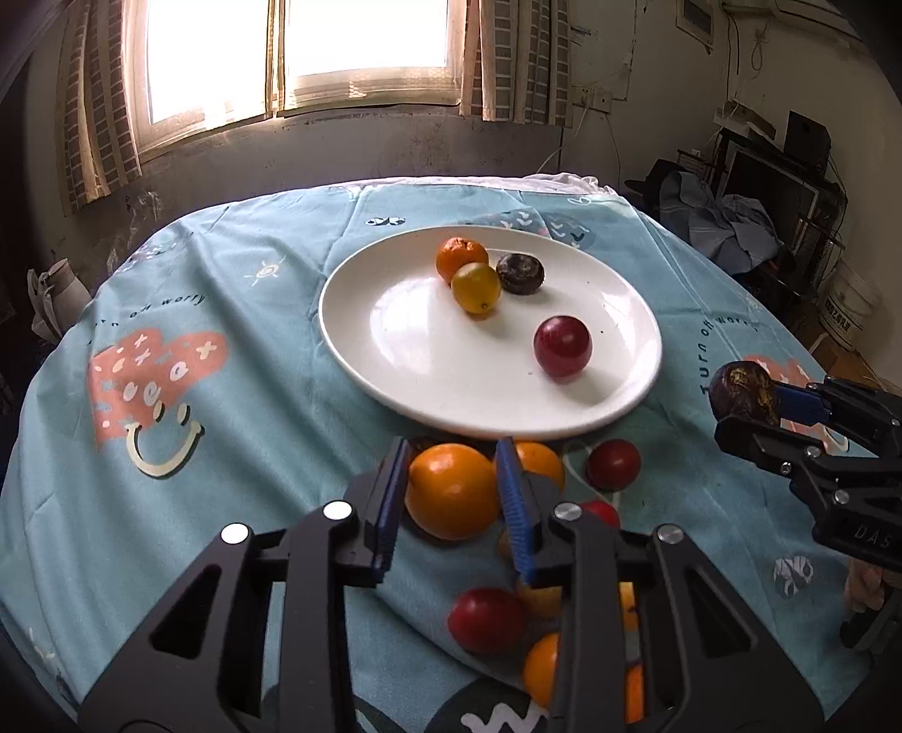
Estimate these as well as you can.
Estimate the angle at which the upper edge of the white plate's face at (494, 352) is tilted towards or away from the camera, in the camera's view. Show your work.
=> Normal (right, down, forward): (0.05, -0.71, -0.70)
Result: Away by 48°.
